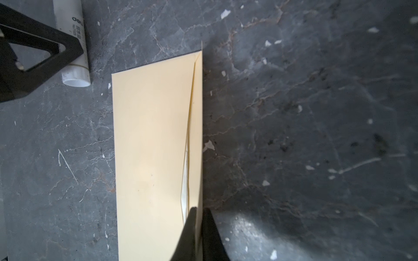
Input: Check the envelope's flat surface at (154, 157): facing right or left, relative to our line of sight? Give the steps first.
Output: Normal (right, down, forward): (-0.41, 0.04, -0.91)
Result: Left
